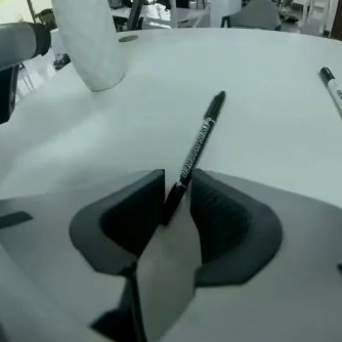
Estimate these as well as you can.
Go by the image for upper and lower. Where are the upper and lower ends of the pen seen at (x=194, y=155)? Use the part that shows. (x=221, y=90) and (x=160, y=223)
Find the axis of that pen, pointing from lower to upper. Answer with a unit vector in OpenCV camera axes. (0.45, -0.83, 0.33)
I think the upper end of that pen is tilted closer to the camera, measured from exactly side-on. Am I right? No.
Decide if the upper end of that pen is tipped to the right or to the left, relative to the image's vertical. Right.
